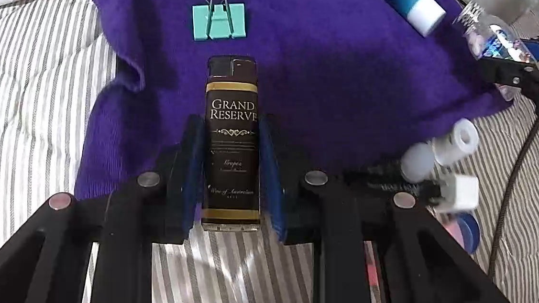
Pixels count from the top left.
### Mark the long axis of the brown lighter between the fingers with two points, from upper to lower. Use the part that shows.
(230,55) and (229,226)

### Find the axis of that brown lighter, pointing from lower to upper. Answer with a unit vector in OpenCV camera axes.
[-0.04, -0.98, 0.19]

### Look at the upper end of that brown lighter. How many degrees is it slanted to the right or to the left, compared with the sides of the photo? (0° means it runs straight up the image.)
0°.

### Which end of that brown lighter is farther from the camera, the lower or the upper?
The upper end.

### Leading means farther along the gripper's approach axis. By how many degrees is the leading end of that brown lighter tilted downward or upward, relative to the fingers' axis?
Upward by 43°.

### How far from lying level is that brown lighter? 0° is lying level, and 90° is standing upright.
5°.

